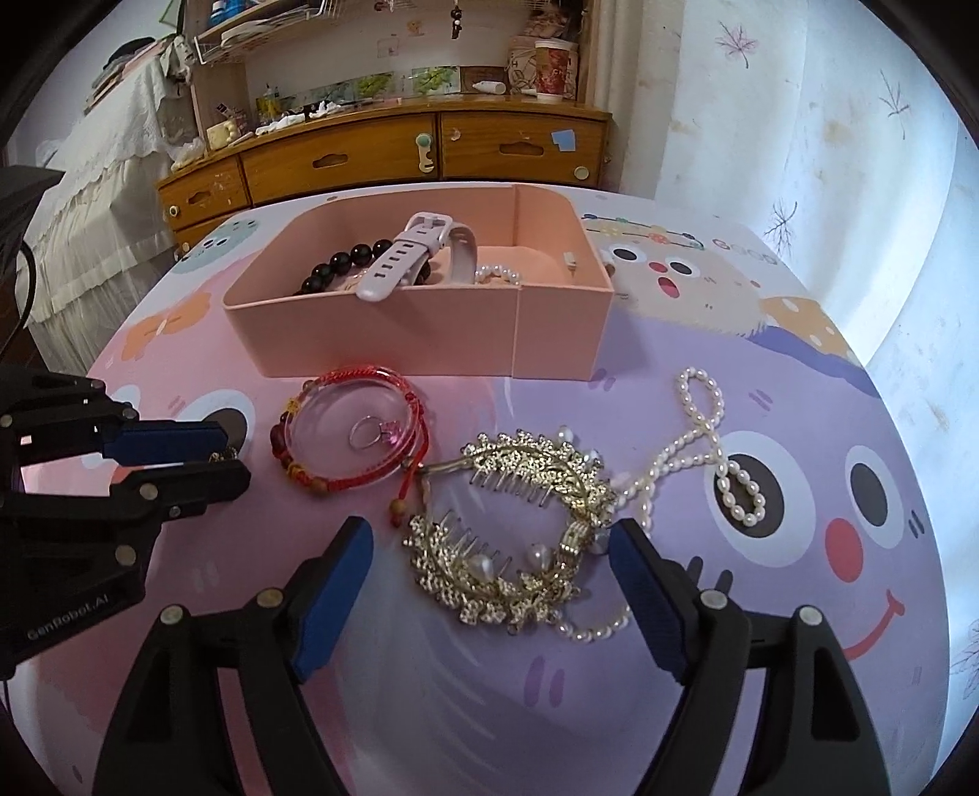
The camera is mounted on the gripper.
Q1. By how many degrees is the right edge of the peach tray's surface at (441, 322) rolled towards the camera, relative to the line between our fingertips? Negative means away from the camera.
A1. 2

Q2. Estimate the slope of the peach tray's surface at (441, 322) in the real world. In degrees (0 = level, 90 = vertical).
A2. 90°

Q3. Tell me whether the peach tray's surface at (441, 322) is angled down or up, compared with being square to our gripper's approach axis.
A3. down

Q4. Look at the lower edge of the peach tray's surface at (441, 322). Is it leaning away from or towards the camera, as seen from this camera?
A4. away

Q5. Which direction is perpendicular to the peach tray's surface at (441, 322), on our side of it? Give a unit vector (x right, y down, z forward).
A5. x=-0.03, y=0.76, z=-0.64

